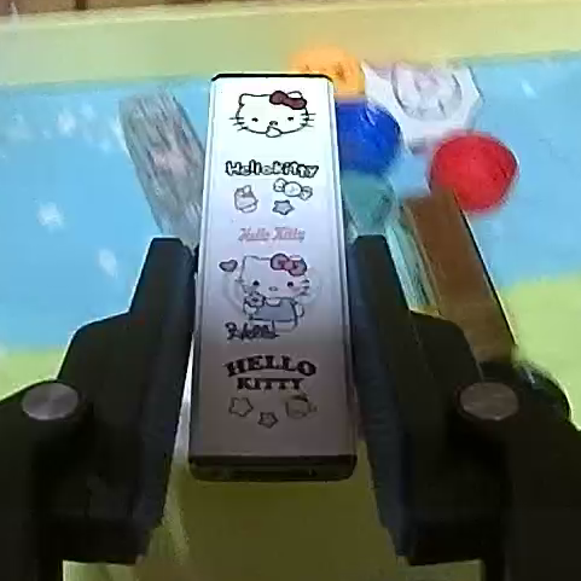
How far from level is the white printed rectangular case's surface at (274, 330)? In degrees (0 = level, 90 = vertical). 7°
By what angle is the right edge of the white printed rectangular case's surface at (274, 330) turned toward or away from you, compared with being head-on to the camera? away by 1°
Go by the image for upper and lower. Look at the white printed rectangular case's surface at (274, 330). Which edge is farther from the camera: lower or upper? upper
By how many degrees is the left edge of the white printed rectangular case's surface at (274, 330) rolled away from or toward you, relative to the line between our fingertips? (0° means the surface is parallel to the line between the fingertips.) 0°
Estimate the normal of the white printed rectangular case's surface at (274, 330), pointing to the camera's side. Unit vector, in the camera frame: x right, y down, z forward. (0.03, -0.44, -0.90)
